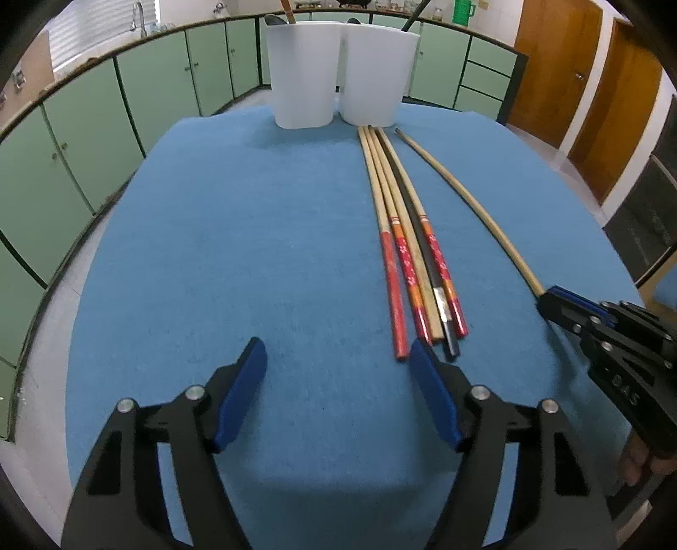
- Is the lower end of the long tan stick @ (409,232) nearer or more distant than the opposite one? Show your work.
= Ends: lower (439,340); upper (369,128)
Axis, upper to lower (right, down, forward): [0.08, 0.83, -0.55]
Result: nearer
